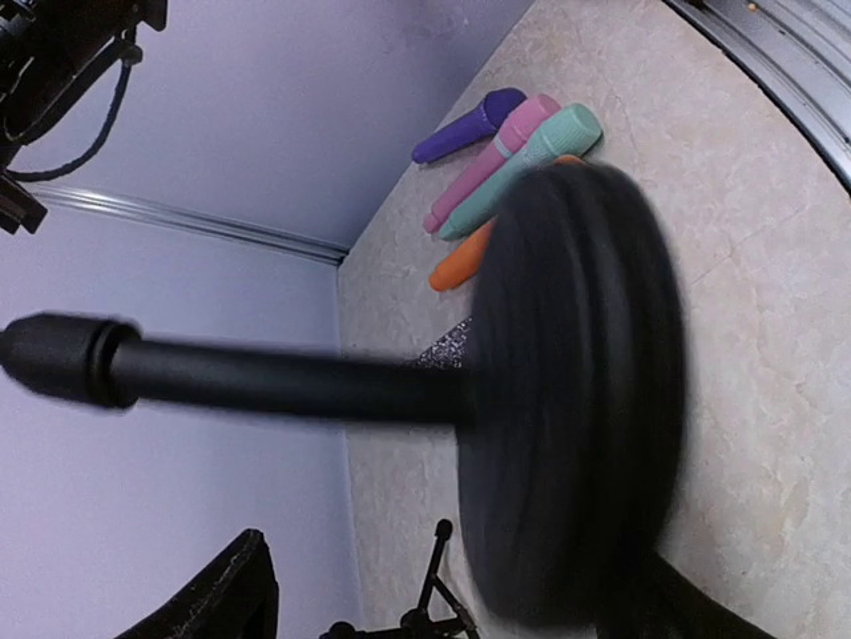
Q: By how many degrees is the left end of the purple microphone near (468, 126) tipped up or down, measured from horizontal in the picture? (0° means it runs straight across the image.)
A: 32° down.
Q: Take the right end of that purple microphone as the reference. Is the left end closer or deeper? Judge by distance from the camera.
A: Deeper.
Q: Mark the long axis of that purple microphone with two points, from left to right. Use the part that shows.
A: (414, 162) and (523, 93)
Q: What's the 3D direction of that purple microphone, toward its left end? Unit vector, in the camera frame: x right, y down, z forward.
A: (-0.41, -0.04, 0.91)
